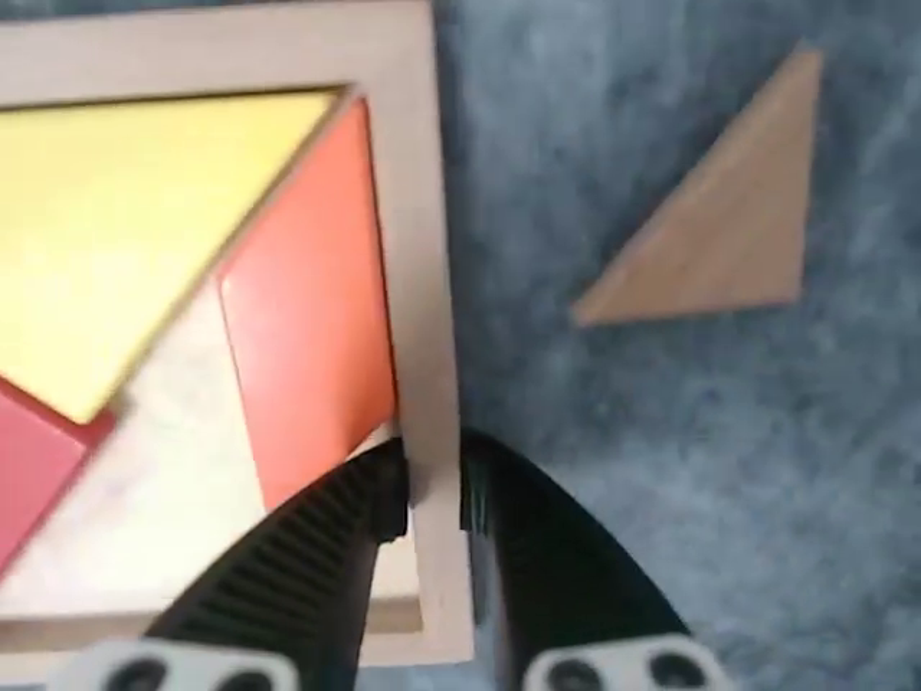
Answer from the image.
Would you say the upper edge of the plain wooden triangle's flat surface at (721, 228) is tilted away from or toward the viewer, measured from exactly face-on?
Toward.

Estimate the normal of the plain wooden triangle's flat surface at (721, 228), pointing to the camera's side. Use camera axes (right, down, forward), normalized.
(-0.04, 0.40, -0.92)

